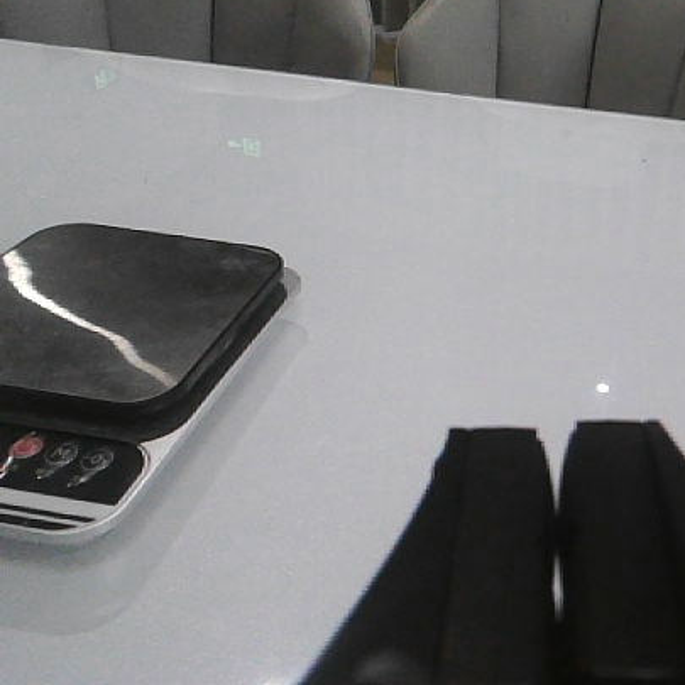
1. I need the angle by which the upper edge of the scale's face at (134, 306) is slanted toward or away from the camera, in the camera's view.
away by 59°
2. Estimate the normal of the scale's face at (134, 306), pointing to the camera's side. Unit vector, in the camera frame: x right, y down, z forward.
(-0.03, -0.83, -0.56)
